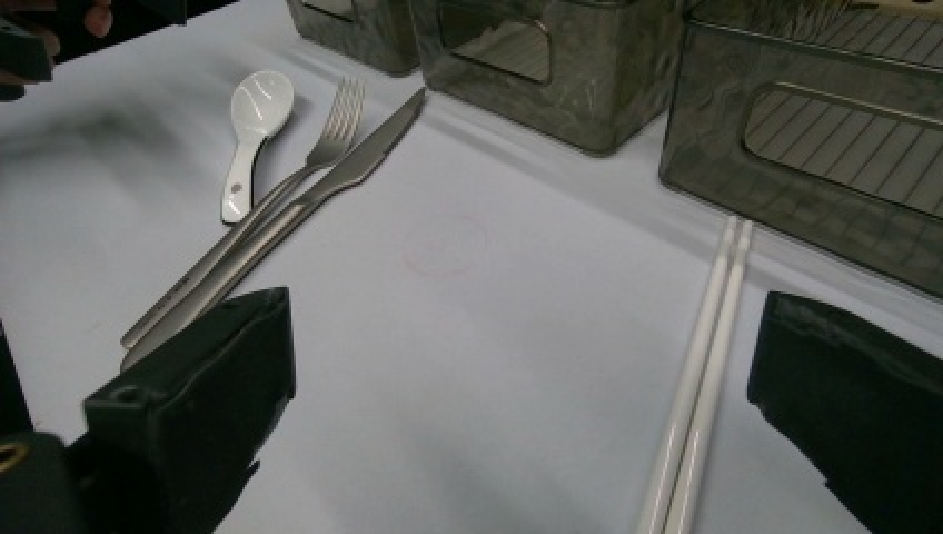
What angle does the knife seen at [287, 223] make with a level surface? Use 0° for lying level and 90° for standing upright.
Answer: 0 degrees
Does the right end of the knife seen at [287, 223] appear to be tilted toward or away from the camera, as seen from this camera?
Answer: Away
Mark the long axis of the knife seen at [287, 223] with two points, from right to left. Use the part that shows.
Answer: [431, 99] and [120, 368]
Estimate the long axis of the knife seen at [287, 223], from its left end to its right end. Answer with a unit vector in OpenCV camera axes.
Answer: (0.53, -0.67, 0.51)
